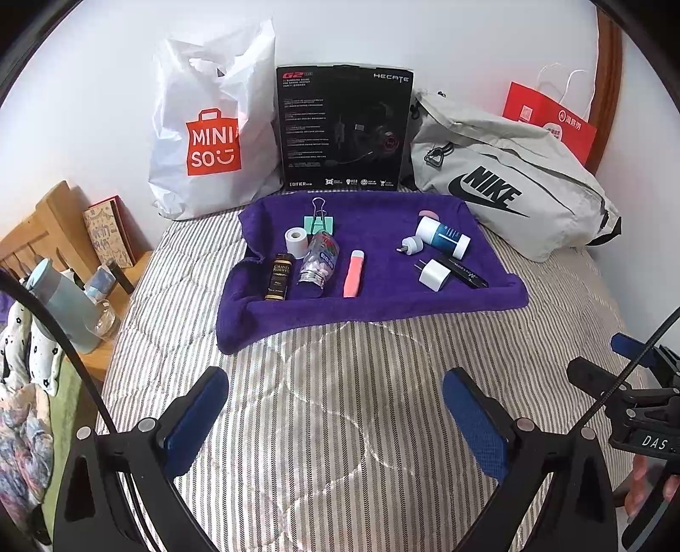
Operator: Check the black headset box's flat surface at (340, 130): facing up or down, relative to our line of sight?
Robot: Down
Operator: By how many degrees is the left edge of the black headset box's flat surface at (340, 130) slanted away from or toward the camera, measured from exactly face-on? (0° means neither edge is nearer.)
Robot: Toward by 3 deg
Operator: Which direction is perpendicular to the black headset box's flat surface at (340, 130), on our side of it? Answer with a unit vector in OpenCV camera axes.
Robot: [0.05, 0.74, -0.67]
